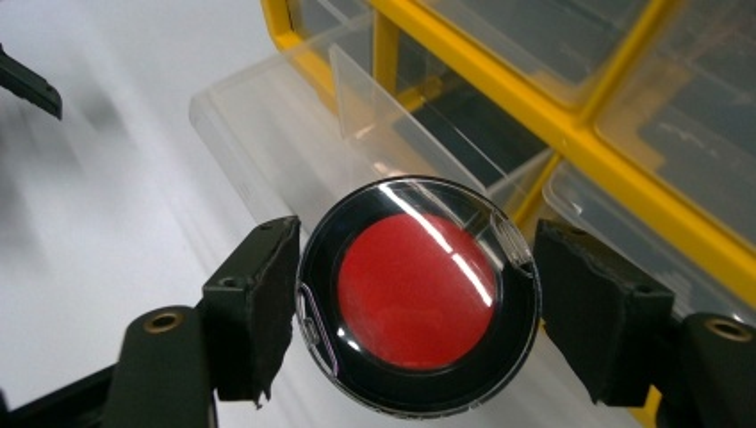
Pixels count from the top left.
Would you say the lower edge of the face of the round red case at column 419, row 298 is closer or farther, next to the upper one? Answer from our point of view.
closer

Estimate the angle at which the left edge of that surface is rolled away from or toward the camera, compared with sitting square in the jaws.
away by 3°

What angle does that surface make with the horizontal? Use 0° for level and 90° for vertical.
8°

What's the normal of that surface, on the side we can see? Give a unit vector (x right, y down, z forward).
[-0.04, -0.37, -0.93]

